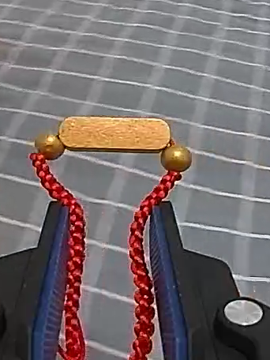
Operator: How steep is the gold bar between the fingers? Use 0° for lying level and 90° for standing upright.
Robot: 1°
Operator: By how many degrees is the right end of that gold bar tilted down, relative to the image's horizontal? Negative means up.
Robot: 1
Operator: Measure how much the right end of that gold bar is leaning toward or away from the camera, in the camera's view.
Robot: 1° away
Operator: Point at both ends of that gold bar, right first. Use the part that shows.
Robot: (171, 135) and (58, 132)
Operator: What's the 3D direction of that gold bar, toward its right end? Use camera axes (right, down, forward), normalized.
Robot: (1.00, 0.02, 0.05)
